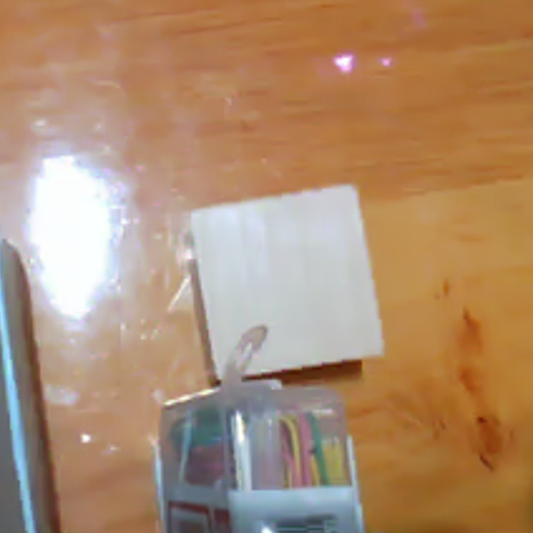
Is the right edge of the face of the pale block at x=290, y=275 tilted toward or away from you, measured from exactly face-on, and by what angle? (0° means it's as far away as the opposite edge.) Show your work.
Normal (right, down, forward): (0.20, -0.07, -0.98)
Result: 13 degrees away
